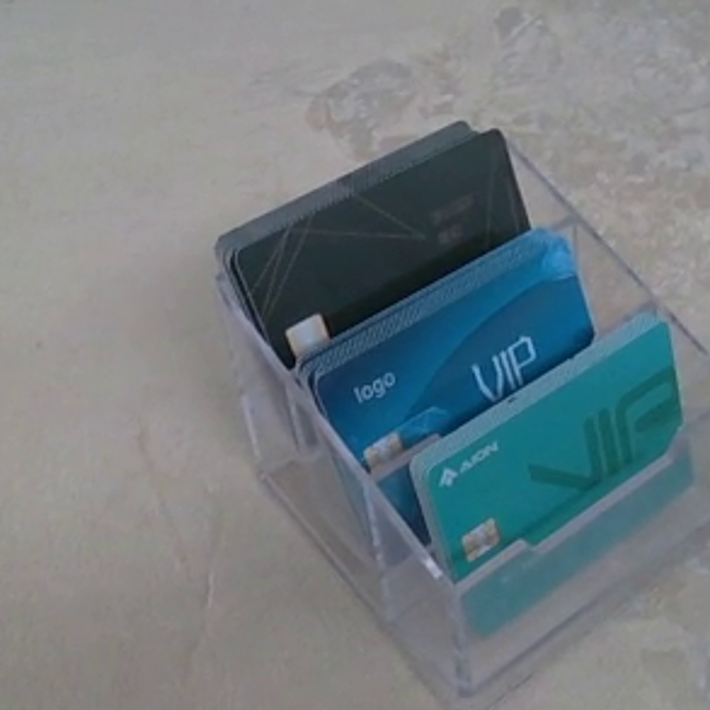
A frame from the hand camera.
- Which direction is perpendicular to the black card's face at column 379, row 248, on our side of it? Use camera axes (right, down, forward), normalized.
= (0.49, 0.06, -0.87)
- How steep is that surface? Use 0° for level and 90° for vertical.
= 49°
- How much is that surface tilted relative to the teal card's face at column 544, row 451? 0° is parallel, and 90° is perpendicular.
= 7°
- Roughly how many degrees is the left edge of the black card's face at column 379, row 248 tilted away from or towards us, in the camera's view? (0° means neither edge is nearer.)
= Towards by 31°
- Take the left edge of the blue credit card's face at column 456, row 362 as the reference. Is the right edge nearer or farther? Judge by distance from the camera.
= Farther
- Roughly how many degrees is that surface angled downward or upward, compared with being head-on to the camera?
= Down by 4°
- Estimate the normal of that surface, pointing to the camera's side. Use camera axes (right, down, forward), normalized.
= (0.49, 0.04, -0.87)
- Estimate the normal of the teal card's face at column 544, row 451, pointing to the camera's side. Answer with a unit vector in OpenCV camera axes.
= (0.54, 0.16, -0.83)
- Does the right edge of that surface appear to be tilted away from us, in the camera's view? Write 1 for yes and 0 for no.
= 1
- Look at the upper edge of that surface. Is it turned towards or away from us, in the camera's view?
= Towards
